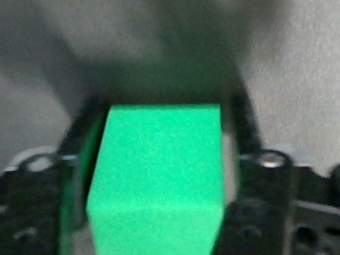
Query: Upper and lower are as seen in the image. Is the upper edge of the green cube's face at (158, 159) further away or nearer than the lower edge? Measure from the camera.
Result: further away
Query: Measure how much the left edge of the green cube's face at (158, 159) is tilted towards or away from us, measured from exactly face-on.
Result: away by 4°
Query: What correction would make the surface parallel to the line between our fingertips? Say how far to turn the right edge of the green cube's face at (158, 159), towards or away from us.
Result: turn it towards us by 1°
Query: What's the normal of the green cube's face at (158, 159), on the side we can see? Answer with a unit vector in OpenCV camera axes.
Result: x=-0.03, y=-0.74, z=-0.67
